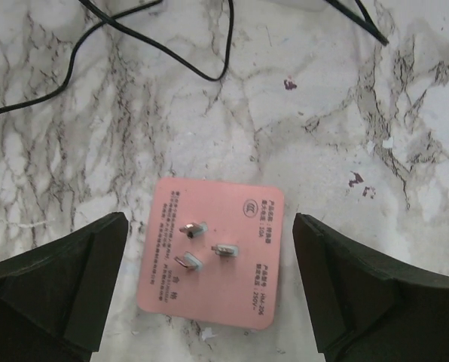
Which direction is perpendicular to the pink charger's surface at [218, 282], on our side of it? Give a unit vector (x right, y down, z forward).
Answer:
x=-0.11, y=-0.25, z=-0.96
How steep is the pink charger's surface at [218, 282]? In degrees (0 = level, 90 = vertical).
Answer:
3°
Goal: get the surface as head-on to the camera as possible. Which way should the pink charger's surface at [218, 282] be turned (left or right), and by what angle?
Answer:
turn it 8° right
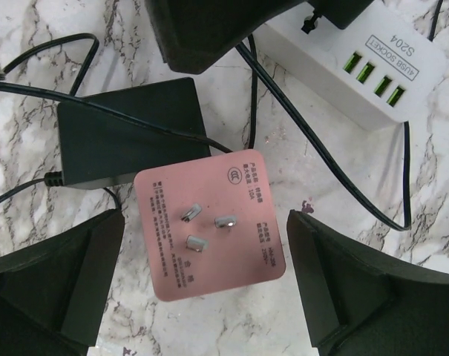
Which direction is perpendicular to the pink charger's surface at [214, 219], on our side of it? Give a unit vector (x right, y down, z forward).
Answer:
x=0.04, y=-0.08, z=-1.00
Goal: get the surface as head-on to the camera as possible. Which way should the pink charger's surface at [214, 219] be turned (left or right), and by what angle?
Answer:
0°
